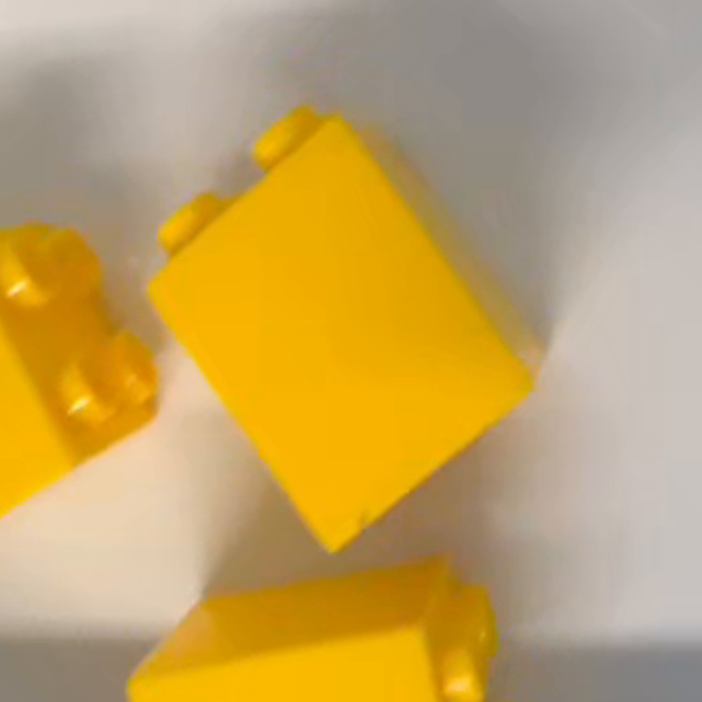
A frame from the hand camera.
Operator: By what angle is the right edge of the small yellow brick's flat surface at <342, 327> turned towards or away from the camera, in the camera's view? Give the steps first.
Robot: Normal (right, down, forward): x=-0.22, y=0.13, z=-0.97
Result: 13 degrees towards
